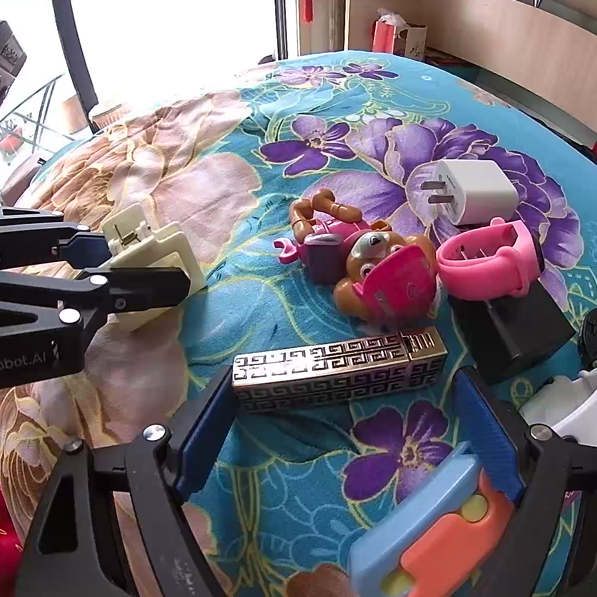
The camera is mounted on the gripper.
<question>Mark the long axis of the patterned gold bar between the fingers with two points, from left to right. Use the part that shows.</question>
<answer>column 233, row 387 and column 447, row 352</answer>
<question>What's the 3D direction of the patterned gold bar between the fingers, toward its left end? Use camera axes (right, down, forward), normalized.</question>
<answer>x=-0.99, y=0.15, z=0.03</answer>
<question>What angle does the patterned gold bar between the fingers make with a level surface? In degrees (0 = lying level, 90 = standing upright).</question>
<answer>1 deg</answer>
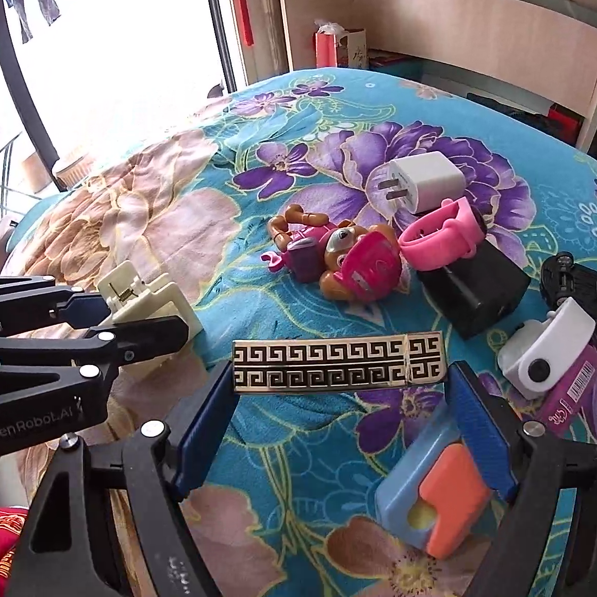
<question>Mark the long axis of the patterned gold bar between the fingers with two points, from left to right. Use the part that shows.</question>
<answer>column 233, row 370 and column 445, row 354</answer>
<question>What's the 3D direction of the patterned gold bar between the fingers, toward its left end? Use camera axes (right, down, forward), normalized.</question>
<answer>x=-0.99, y=0.07, z=0.10</answer>
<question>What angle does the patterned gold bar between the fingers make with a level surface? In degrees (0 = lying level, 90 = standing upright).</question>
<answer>2 deg</answer>
